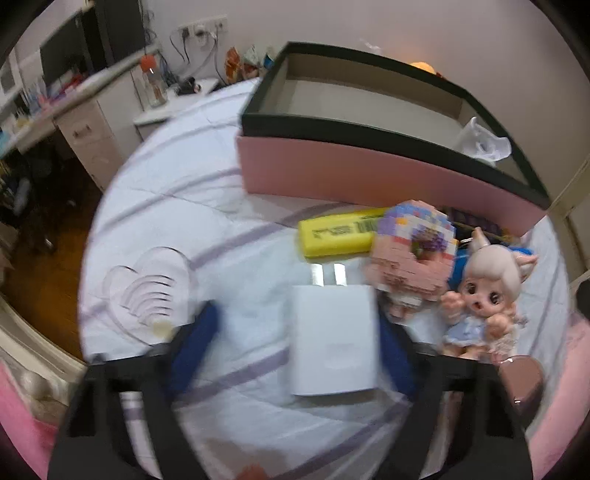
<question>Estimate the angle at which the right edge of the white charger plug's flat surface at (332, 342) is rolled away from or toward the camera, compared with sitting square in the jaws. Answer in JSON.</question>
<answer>{"direction": "toward", "degrees": 2}</answer>
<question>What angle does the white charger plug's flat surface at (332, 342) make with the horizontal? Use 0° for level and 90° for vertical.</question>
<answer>3 deg.</answer>
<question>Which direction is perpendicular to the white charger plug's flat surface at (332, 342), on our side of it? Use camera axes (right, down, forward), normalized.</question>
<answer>(0.00, -0.48, -0.88)</answer>
